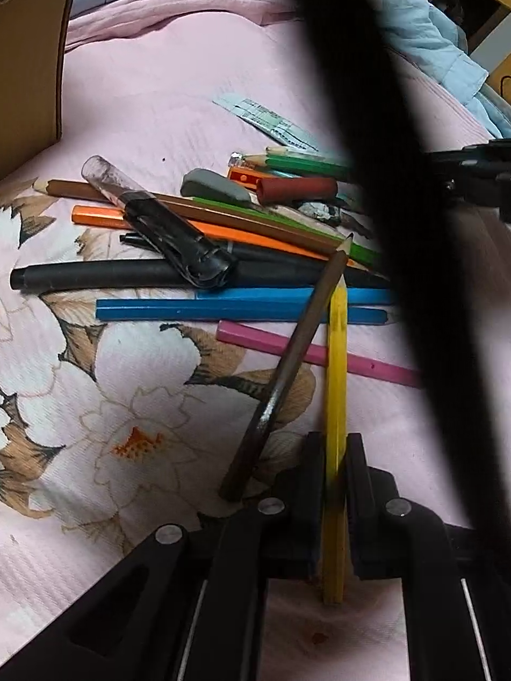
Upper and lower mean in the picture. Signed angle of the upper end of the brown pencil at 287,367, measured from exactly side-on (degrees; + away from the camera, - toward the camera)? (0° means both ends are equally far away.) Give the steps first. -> Ends: upper 350,236; lower 228,500
Axis, lower to upper (right, down, forward): x=0.44, y=-0.85, z=0.28
Result: 18
